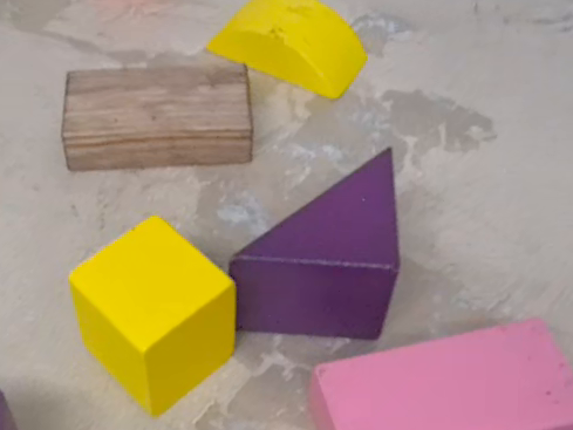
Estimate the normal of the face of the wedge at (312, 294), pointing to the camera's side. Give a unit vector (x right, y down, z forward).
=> (0.01, 0.71, -0.71)
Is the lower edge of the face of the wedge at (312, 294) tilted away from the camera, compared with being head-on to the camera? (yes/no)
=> yes
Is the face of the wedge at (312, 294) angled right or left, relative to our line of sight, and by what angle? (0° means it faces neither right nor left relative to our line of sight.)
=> right by 2 deg
